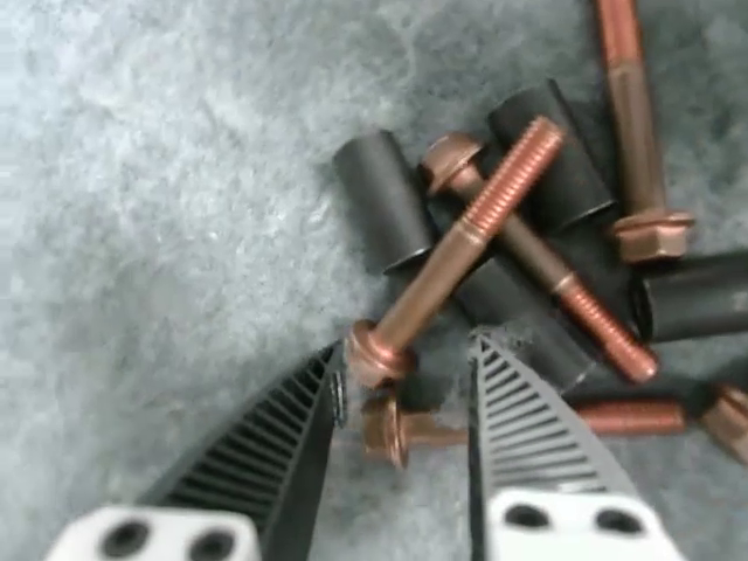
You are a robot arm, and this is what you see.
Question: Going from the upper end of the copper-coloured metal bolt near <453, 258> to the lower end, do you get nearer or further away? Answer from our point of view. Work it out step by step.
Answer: Ends: lower <358, 380>; upper <555, 125>
Axis, upper to lower (right, down, forward): x=-0.56, y=0.78, z=0.29
Result: Further away.

